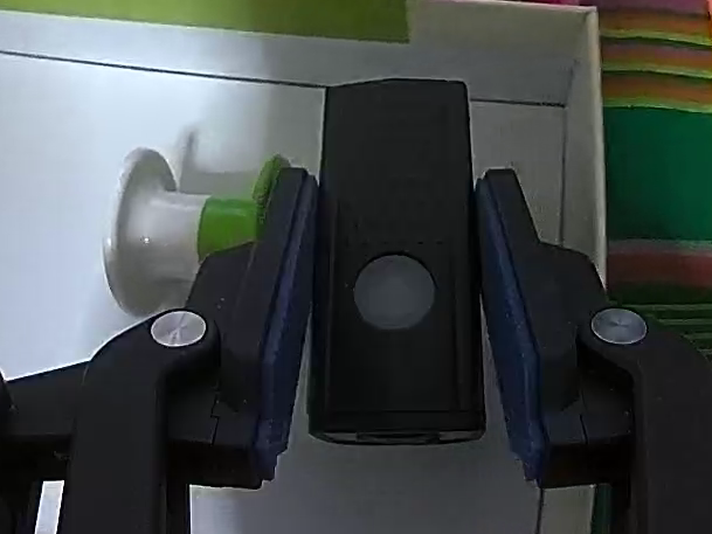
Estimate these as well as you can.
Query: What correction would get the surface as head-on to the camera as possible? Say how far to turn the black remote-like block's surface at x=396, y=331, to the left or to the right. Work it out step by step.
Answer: Normal (right, down, forward): (-0.10, -0.21, -0.97)
Result: turn it to the right by 3 degrees
